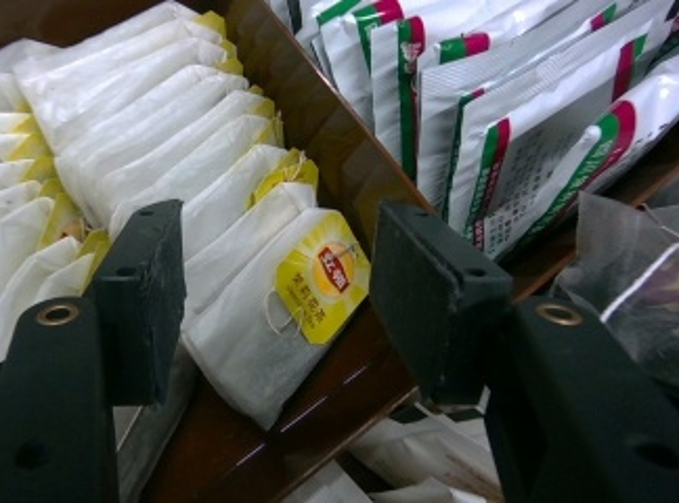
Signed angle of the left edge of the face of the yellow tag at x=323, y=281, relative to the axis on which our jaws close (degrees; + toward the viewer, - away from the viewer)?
31
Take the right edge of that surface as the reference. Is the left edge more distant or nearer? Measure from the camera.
Nearer
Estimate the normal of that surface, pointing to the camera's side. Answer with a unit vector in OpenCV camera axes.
x=0.68, y=-0.04, z=-0.73
